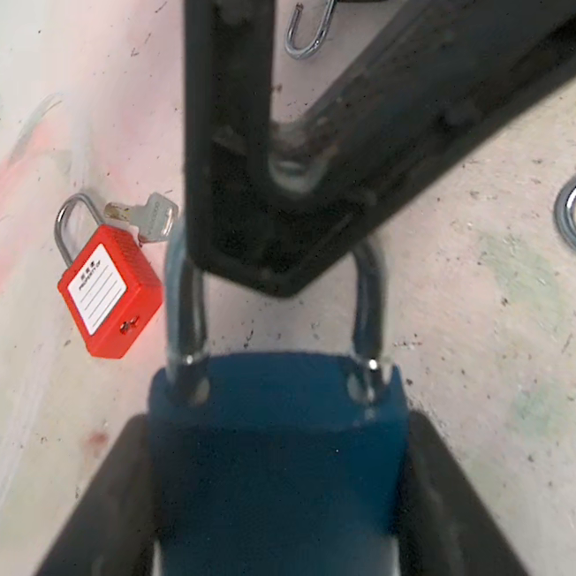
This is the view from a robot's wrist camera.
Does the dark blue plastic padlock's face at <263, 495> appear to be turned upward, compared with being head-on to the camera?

No

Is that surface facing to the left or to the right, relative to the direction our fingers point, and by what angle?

To the left by 3 degrees

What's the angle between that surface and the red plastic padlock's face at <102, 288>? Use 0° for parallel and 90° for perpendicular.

48 degrees

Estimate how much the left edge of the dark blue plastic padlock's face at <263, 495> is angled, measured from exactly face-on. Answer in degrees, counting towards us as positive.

-4

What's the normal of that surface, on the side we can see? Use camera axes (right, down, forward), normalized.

(-0.02, 0.50, -0.87)

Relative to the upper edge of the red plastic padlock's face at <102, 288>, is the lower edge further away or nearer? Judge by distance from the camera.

Nearer

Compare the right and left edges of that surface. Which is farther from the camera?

The left edge

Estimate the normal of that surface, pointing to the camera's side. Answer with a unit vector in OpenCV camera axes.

(-0.51, -0.14, -0.85)

